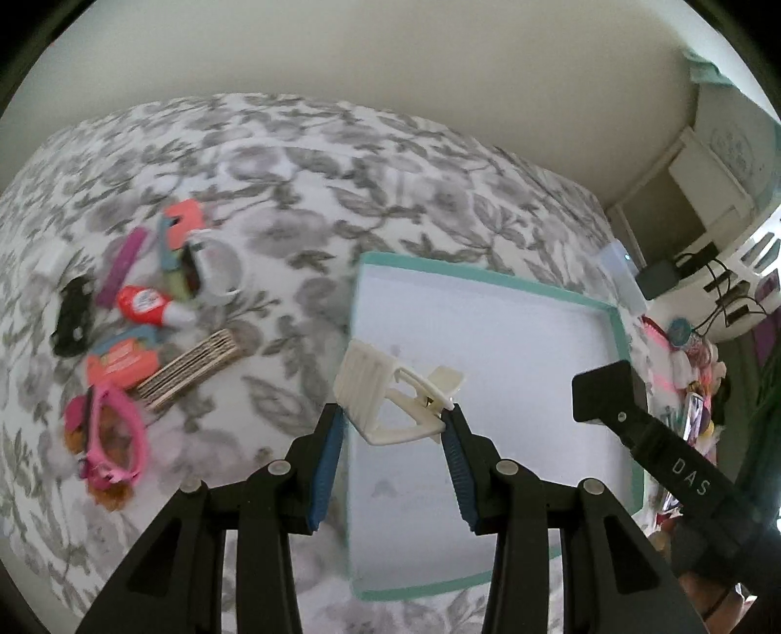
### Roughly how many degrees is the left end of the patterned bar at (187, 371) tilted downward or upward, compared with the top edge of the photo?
35 degrees down

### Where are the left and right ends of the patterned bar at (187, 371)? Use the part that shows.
(140, 405) and (235, 338)

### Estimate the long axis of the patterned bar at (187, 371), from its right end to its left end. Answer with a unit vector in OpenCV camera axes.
(-0.74, 0.50, -0.45)

